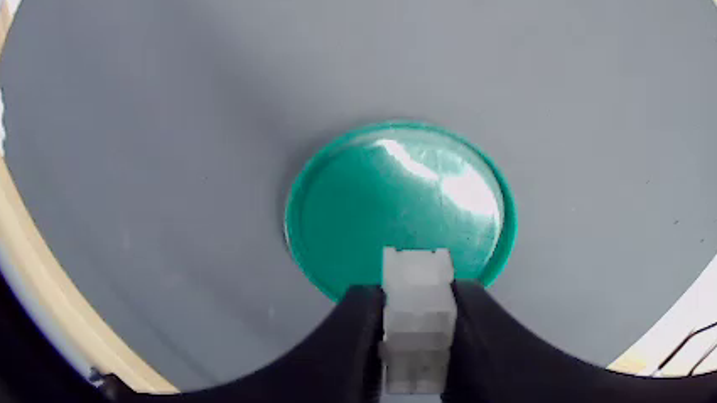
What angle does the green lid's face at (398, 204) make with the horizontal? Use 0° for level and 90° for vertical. 1°
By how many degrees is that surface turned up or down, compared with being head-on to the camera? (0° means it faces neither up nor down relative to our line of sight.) 14° down
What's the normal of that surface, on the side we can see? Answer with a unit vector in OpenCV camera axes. (-0.08, 0.24, -0.97)
